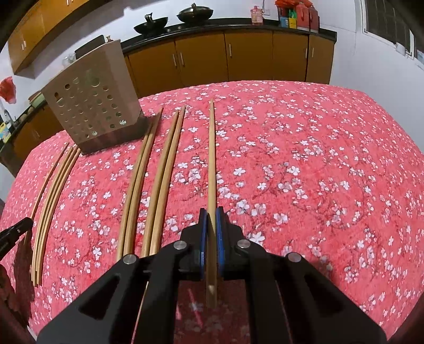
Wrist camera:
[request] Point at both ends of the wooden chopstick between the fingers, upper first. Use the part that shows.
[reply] x=212, y=99 and x=211, y=307
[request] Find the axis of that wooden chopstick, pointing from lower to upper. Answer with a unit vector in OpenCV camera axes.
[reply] (0.00, -0.78, 0.63)
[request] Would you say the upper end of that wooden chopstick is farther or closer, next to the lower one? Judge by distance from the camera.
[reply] farther
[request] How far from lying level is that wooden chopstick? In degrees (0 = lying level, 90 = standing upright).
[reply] 1°
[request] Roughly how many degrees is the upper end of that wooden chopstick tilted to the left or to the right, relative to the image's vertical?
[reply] 0°
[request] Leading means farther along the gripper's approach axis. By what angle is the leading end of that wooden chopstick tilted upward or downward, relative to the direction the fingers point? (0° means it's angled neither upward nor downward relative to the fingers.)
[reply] upward by 36°
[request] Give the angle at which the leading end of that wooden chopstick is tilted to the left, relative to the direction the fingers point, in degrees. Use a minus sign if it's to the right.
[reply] 0
